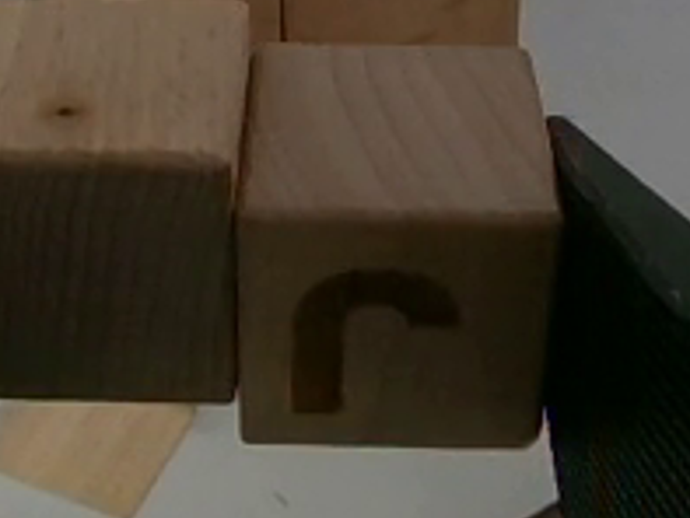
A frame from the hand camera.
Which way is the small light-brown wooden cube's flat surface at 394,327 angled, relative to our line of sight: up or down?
Down
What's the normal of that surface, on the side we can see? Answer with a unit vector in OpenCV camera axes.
x=-0.02, y=0.59, z=-0.80
